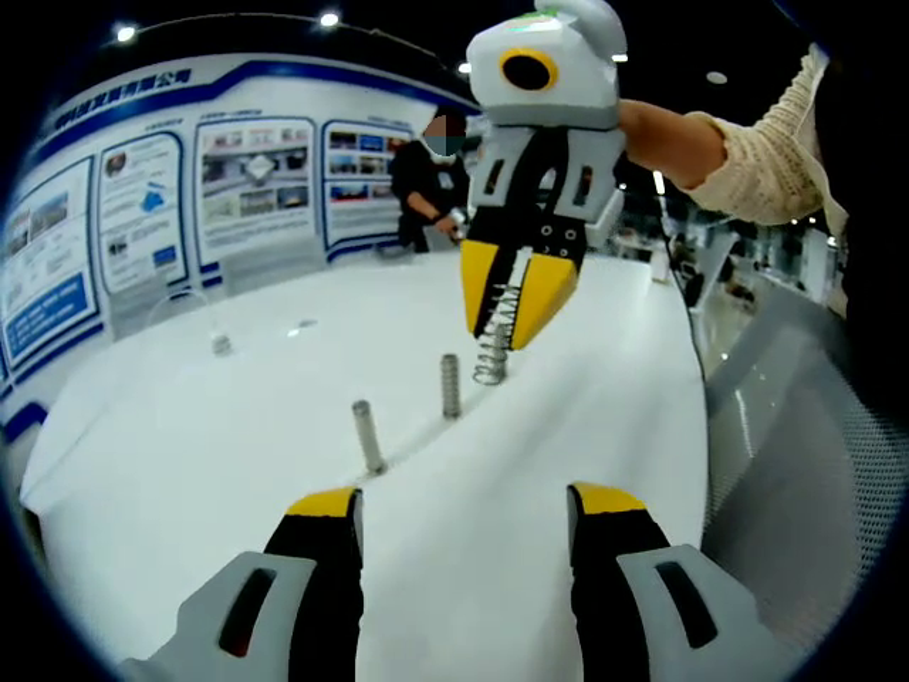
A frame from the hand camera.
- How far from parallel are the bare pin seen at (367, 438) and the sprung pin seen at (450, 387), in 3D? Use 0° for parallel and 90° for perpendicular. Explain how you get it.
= Ends: lower (378, 475); upper (359, 399)
Axis, upper to lower (right, down, forward): x=0.02, y=0.92, z=0.40
Other ends: upper (449, 354); lower (451, 419)
Other axis, lower to upper: x=-0.02, y=-0.92, z=-0.39
Result: 1°
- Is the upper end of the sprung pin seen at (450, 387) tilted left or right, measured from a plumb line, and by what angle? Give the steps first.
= Ends: upper (449, 354); lower (451, 419)
Axis, lower to upper (right, down, forward): x=-0.02, y=-0.92, z=-0.39
Up: x=-0.02, y=-0.92, z=-0.39
Result: 0°
